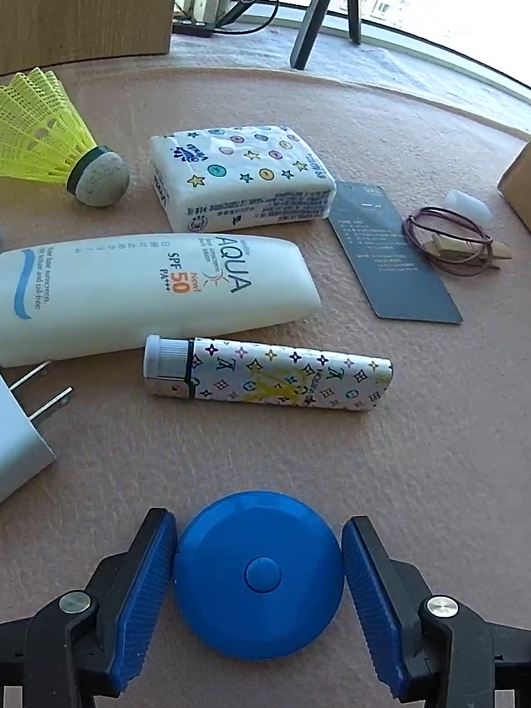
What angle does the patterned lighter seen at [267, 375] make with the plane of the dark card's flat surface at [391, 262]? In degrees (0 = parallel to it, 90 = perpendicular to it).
1 degree
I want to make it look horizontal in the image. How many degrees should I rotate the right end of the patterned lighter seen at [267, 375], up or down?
Turn it 6 degrees up
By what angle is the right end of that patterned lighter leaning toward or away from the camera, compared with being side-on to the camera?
14 degrees away from the camera
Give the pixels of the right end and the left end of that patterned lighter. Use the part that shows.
[391, 388] and [143, 364]
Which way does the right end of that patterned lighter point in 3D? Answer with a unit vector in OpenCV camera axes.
(0.97, 0.11, 0.21)
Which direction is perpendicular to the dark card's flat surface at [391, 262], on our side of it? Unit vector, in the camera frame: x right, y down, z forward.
(0.22, -0.50, -0.84)
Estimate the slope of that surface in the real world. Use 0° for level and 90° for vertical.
0 degrees
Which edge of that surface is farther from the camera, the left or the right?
The right edge
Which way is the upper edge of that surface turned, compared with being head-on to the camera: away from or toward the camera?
Away from the camera
